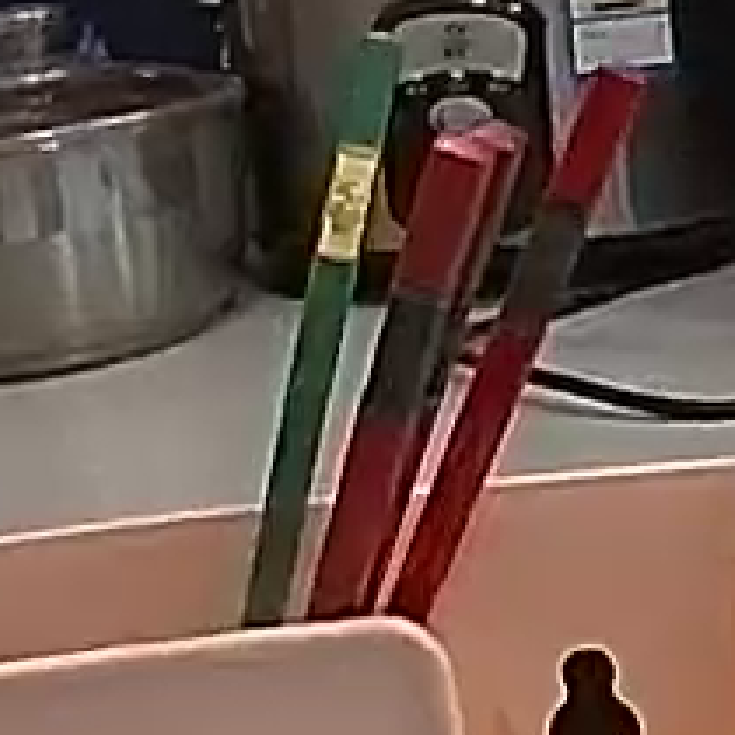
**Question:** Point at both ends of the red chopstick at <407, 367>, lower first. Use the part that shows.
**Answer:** <333, 621> and <484, 115>

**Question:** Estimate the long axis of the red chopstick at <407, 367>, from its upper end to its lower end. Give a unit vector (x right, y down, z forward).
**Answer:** (-0.21, 0.79, 0.58)

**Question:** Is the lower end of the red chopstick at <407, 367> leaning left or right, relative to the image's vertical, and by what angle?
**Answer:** left by 17 degrees

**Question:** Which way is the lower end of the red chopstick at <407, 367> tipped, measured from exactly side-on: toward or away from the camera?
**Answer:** away

